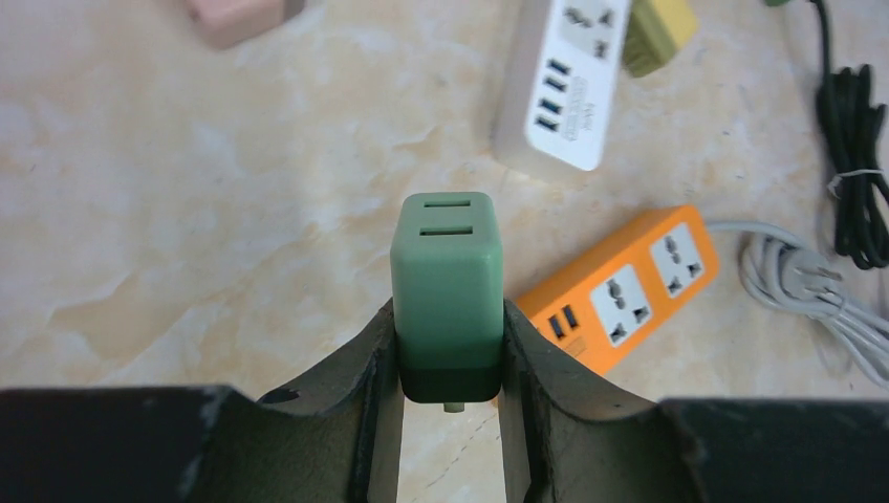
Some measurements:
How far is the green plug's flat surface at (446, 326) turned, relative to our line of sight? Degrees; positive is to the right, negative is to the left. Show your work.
Normal (right, down, forward): x=-0.01, y=0.40, z=-0.92
Result: -1

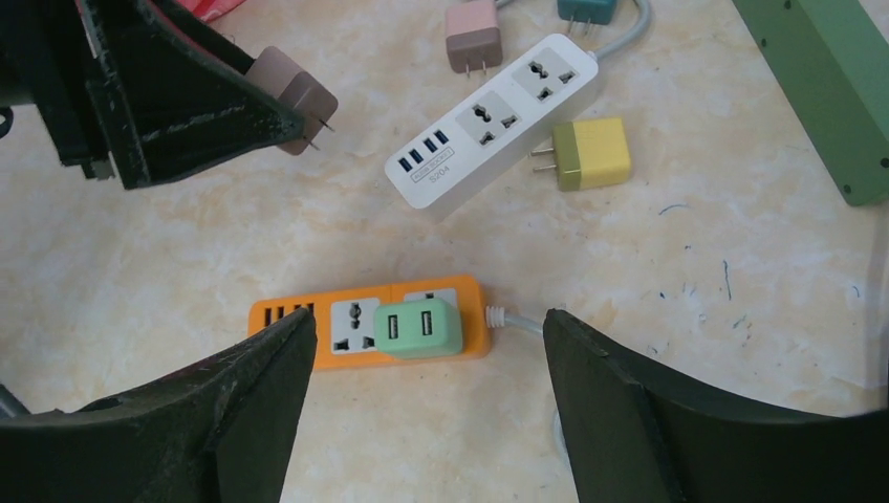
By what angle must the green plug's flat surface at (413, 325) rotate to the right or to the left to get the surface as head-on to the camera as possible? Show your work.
Normal (right, down, forward): x=-0.23, y=-0.30, z=-0.93
Result: Turn it right by 17 degrees

